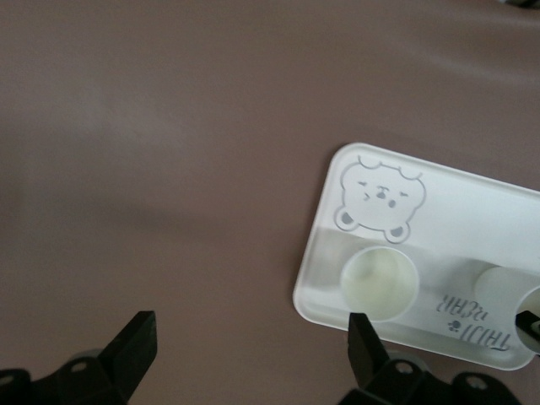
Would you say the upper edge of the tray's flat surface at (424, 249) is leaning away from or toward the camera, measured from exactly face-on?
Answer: toward
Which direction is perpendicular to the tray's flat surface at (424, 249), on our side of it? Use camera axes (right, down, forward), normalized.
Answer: x=0.00, y=0.10, z=-0.99
